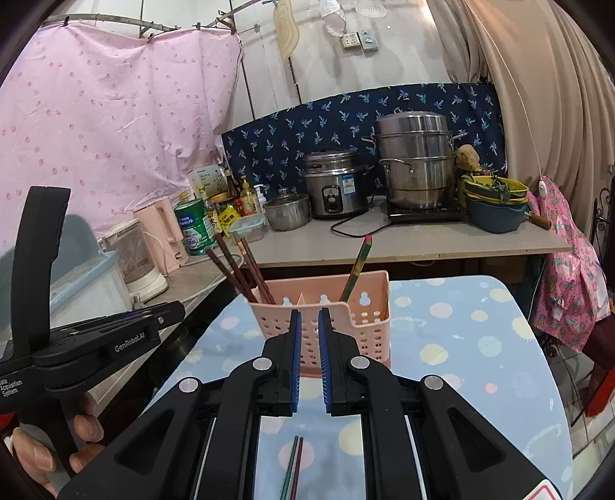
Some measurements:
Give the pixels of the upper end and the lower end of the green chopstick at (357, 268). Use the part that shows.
(370, 235) and (342, 302)
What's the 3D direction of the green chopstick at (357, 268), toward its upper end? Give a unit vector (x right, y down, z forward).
[0.24, -0.84, -0.49]
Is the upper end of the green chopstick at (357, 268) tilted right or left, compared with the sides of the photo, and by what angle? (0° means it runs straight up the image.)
23° right.
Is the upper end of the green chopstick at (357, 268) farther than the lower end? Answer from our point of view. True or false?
False.
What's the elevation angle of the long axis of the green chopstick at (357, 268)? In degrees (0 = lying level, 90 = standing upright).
63°.
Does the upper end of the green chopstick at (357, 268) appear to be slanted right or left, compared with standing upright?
Right.
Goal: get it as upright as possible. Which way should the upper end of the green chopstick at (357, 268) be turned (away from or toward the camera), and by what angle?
Turn it 5° away from the camera.
